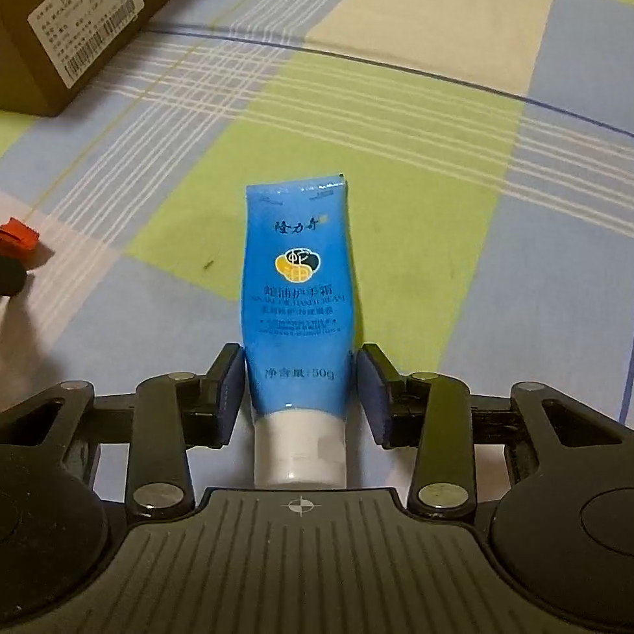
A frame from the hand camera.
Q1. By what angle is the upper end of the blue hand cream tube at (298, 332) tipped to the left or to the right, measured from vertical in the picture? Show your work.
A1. Ends: upper (299, 176); lower (298, 488)
Result: 0 degrees

